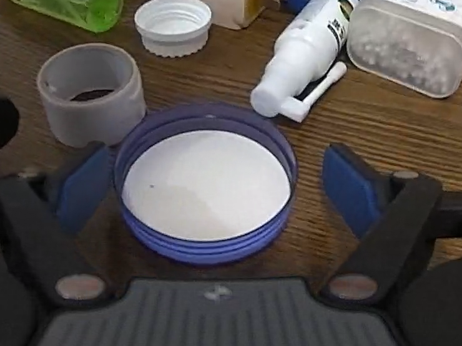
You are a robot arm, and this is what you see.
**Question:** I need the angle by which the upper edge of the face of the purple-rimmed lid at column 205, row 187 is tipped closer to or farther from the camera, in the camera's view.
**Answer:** Farther by 37°

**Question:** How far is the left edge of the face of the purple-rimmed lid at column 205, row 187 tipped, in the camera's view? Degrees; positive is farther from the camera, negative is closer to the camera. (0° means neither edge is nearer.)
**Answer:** 7

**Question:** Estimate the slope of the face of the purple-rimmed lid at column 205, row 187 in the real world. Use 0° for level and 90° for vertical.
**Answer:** 4°

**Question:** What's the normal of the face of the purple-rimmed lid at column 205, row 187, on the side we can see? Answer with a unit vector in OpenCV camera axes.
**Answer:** [-0.06, -0.62, -0.78]

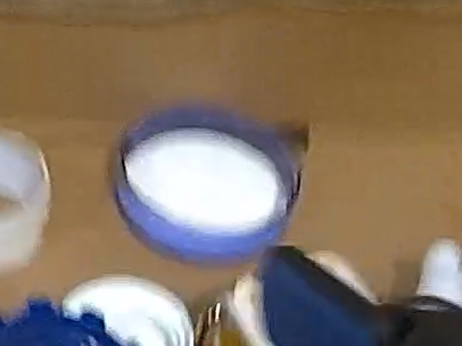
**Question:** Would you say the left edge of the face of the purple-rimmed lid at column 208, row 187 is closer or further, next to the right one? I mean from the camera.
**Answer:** Closer

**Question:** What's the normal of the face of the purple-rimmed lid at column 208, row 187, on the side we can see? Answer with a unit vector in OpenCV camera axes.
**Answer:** [0.19, -0.74, -0.64]

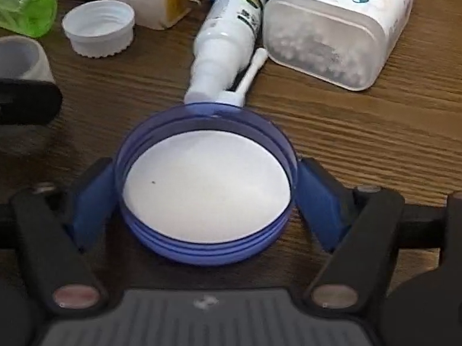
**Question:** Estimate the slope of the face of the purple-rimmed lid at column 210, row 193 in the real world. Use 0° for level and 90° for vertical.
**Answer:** 5°

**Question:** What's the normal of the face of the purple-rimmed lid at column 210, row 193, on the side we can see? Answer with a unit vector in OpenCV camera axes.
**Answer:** [0.02, -0.57, -0.82]

